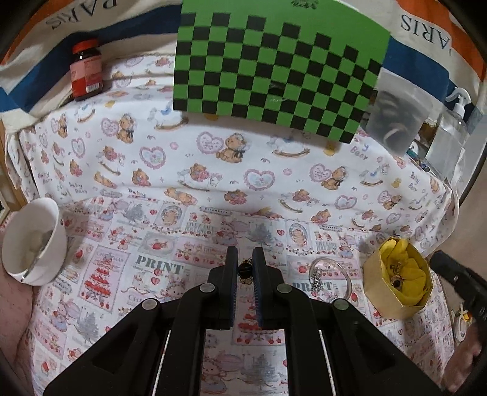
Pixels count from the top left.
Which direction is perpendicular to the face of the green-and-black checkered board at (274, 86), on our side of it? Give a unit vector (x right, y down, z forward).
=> x=-0.04, y=0.71, z=-0.71
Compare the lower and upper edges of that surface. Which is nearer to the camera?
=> the upper edge
